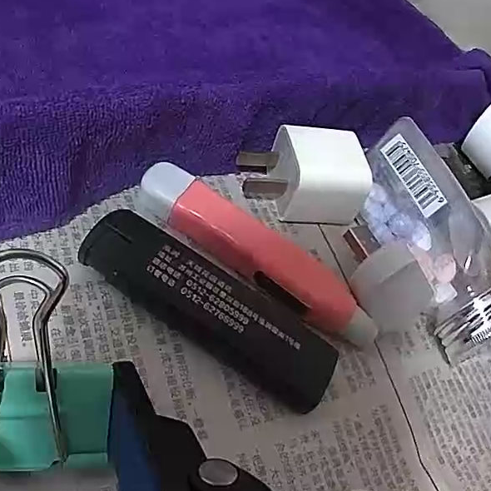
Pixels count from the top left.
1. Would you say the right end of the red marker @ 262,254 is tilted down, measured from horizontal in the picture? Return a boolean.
True
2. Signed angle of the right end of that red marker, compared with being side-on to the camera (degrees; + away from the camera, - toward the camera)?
2
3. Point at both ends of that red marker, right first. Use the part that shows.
375,339 and 144,174
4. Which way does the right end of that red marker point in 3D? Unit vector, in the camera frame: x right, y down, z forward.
x=0.83, y=0.56, z=-0.01
